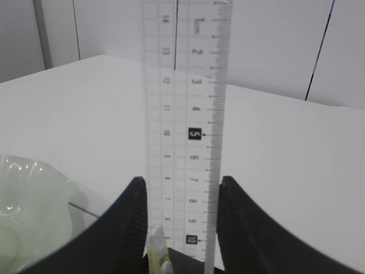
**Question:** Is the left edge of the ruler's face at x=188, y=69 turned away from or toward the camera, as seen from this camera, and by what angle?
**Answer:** 3 degrees away from the camera

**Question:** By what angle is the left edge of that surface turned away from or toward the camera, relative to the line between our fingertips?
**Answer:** 6 degrees away from the camera

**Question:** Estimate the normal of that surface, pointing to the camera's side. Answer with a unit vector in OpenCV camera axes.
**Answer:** [-0.08, 0.33, -0.94]

